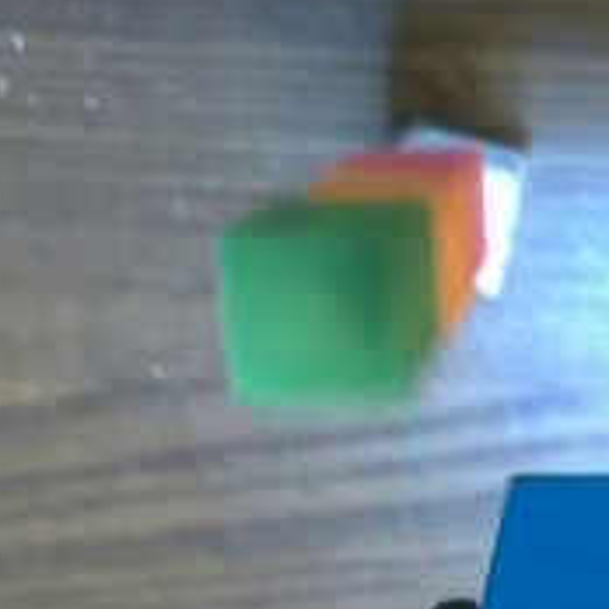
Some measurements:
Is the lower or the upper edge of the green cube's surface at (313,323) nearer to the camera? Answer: The upper edge.
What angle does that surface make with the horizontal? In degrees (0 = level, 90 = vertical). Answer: 6 deg.
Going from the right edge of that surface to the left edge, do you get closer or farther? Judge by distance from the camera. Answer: Farther.
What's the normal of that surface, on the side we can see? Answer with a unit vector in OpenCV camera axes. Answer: (-0.20, 0.26, -0.95)
